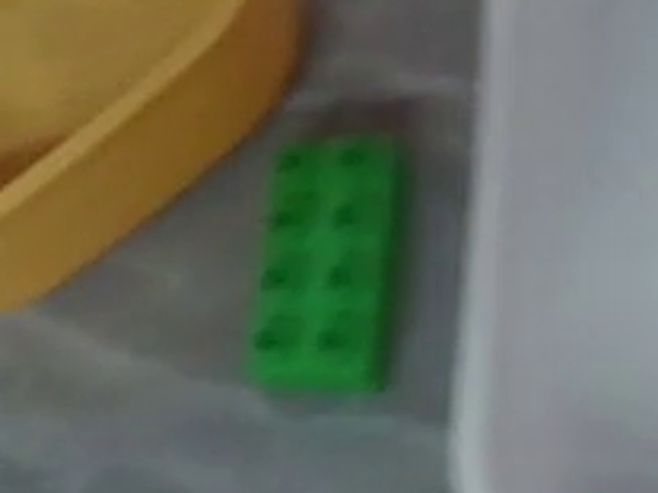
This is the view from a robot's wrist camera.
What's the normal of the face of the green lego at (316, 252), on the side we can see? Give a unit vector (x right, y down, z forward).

x=-0.26, y=-0.34, z=-0.90

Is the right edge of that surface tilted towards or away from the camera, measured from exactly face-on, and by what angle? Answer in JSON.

{"direction": "towards", "degrees": 17}

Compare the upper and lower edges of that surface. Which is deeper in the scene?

The upper edge.

